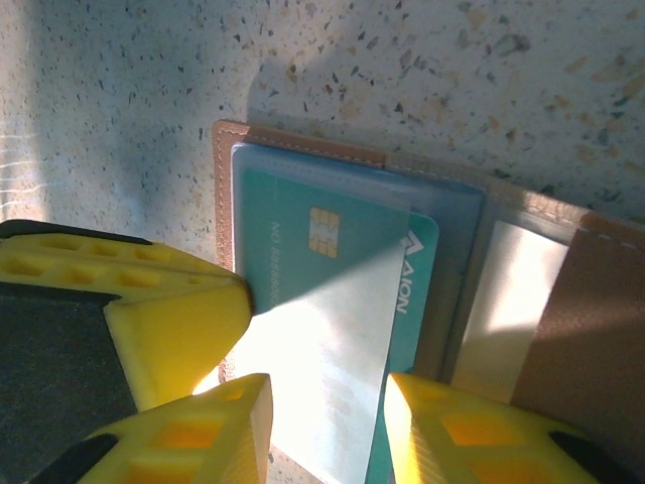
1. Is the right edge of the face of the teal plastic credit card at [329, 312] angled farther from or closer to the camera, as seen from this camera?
Closer to the camera
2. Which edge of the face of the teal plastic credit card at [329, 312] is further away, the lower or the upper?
The lower edge
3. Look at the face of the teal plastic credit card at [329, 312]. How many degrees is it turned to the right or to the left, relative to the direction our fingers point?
37 degrees to the left
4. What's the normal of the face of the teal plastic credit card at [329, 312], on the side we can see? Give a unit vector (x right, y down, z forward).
x=-0.61, y=0.27, z=-0.74
